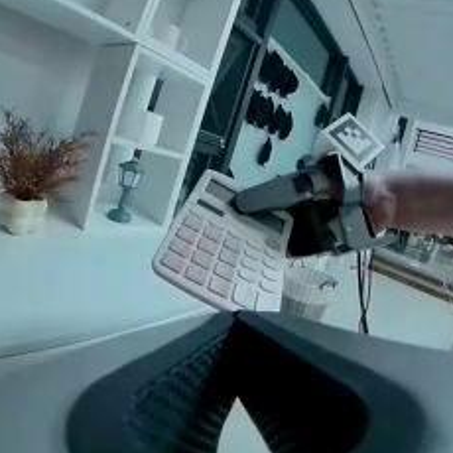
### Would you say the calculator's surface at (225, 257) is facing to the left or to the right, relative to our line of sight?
Right

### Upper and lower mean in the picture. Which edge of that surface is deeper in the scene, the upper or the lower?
Upper

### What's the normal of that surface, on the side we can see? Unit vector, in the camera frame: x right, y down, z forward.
(0.43, -0.57, -0.70)

